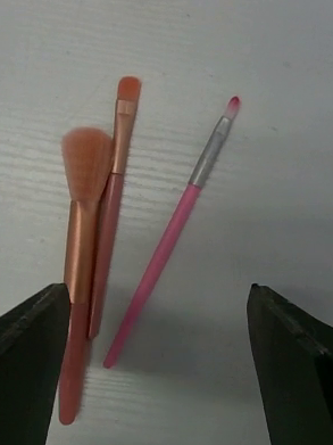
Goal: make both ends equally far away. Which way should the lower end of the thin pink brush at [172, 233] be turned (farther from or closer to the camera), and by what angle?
Turn it 2° closer to the camera
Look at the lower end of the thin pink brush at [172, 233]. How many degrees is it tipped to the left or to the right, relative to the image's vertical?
26° to the left
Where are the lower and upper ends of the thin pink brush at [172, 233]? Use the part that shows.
[106, 368] and [238, 97]
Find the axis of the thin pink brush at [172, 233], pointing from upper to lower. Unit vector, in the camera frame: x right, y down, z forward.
(-0.44, 0.90, 0.02)
